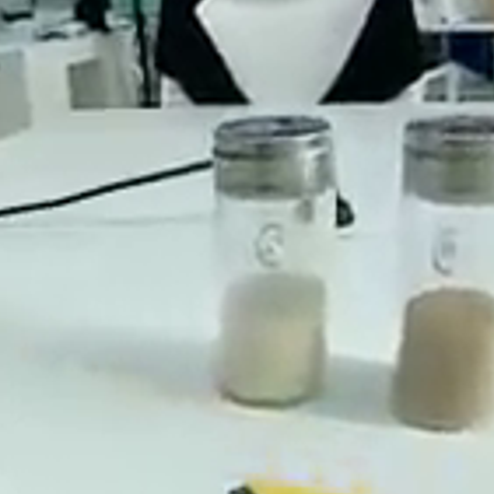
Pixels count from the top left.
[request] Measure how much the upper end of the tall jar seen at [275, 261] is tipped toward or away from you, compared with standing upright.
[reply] 0 degrees.
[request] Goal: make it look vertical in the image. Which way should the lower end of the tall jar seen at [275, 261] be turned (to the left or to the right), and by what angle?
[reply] 0 degrees.
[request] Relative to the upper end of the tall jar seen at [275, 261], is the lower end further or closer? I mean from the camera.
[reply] Further.
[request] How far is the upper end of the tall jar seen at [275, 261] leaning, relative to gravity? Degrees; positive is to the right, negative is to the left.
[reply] 1
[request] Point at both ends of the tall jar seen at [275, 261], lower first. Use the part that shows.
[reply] [269, 404] and [272, 118]
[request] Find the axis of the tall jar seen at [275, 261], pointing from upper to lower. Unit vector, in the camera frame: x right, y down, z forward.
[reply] (0.02, 0.94, 0.33)
